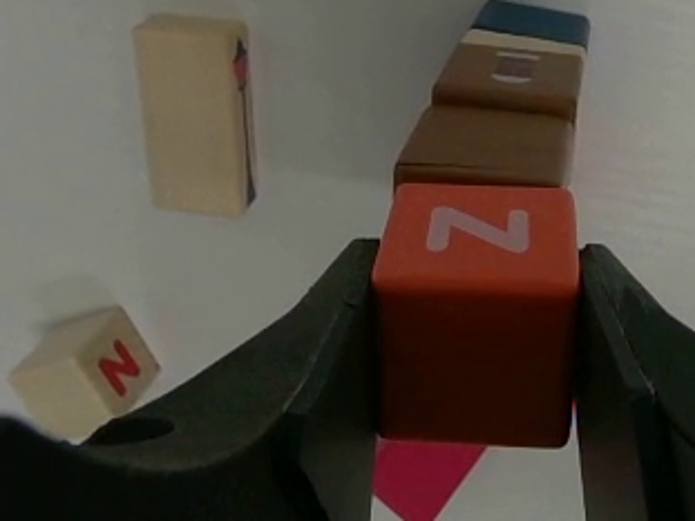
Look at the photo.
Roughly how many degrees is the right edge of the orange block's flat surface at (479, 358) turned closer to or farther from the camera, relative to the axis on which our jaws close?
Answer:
closer by 5°
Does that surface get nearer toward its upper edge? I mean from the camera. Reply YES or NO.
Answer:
YES
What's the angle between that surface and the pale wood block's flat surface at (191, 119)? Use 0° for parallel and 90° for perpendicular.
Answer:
2°
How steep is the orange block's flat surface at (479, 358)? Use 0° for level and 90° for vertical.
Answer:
4°
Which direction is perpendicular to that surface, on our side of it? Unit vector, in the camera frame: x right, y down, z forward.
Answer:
[-0.21, 0.51, -0.83]
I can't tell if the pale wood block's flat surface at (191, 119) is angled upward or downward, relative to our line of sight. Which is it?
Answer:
down
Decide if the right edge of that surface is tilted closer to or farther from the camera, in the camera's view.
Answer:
closer
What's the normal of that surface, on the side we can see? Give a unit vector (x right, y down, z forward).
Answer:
[-0.25, 0.51, -0.82]
